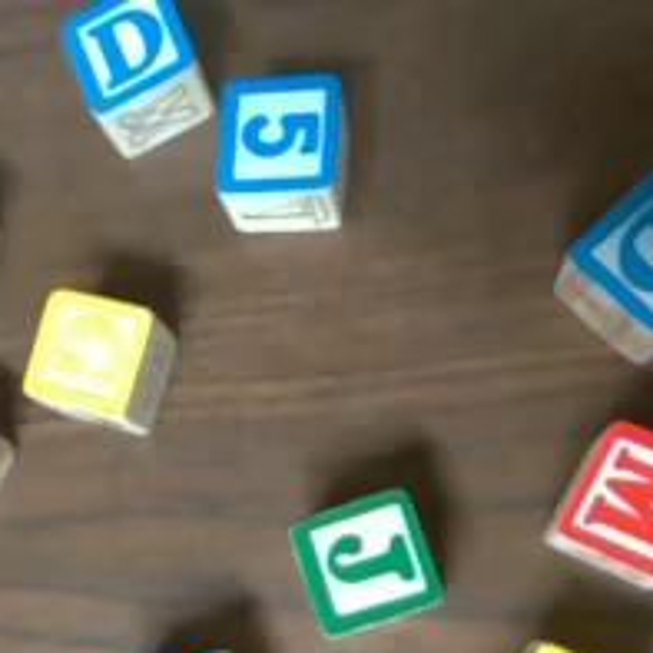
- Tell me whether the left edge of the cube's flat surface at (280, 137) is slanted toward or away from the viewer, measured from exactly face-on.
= away from the viewer
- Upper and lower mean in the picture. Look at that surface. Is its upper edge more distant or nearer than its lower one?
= more distant
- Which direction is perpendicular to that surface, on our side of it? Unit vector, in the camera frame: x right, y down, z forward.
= x=-0.11, y=-0.25, z=-0.96
